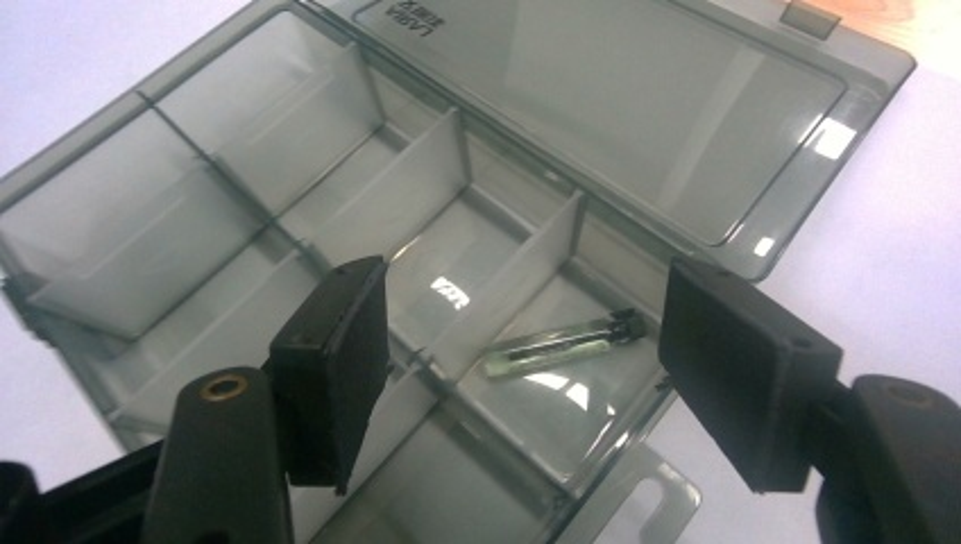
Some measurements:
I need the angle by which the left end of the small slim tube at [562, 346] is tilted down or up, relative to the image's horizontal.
16 degrees down
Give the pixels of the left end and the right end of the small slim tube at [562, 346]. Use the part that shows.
[480, 368] and [648, 322]
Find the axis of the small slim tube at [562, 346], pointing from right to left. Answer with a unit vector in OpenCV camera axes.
[-0.96, 0.26, -0.03]
